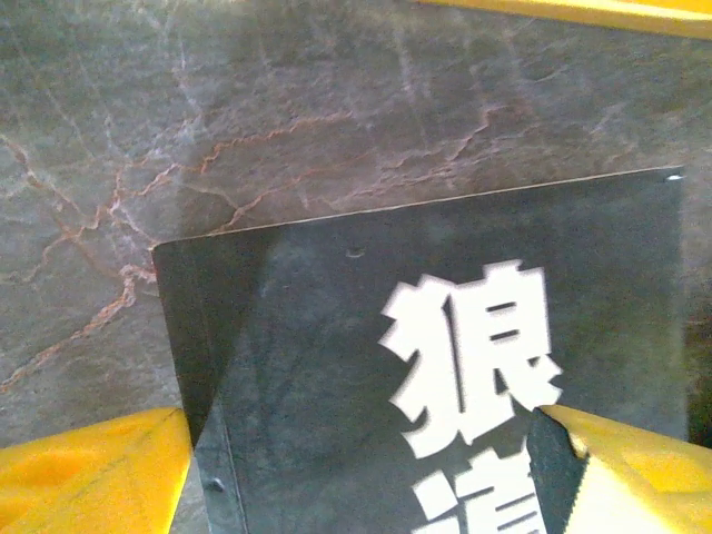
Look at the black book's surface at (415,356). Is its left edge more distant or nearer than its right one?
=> nearer
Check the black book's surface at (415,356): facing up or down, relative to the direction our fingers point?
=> up
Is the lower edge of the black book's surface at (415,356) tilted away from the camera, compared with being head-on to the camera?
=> yes
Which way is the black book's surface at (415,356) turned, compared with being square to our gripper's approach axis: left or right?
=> right
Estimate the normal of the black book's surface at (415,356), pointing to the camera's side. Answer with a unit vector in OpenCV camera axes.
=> [0.27, 0.10, -0.96]
